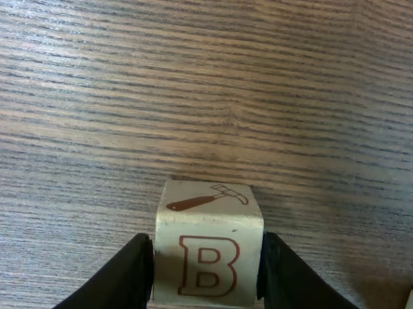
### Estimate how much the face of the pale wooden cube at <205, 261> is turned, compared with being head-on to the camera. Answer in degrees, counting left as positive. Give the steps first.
Normal (right, down, forward): (0.02, 0.17, -0.98)
Result: -1

